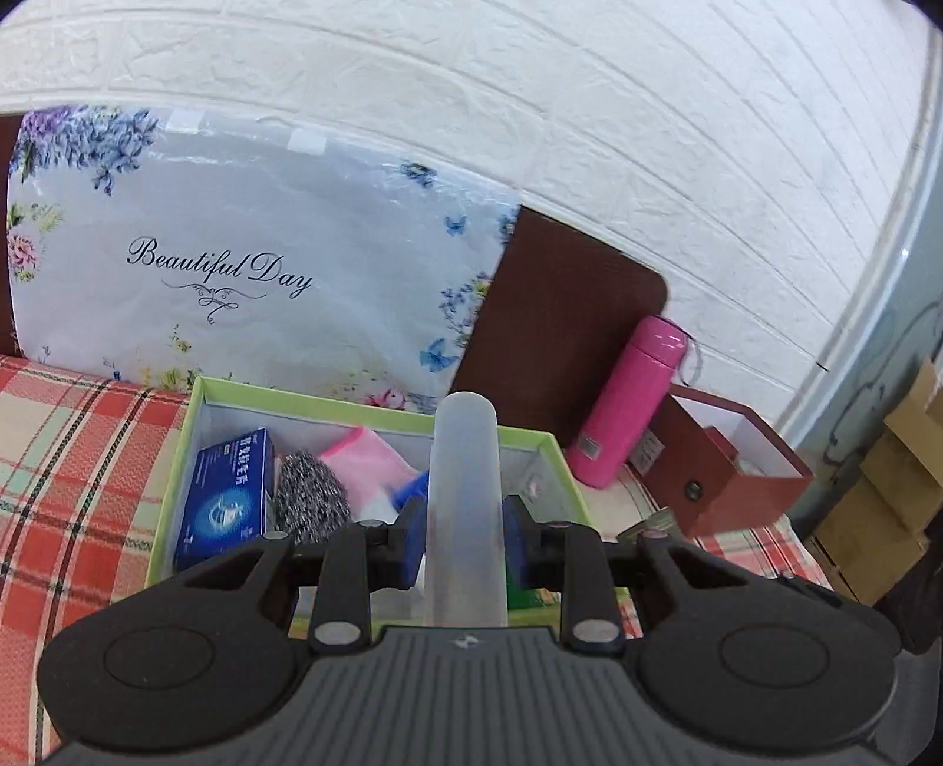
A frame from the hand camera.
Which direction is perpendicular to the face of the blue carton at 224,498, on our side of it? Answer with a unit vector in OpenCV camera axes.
x=-0.13, y=-0.85, z=-0.51

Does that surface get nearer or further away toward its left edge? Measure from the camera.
further away

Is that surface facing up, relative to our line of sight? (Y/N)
Y

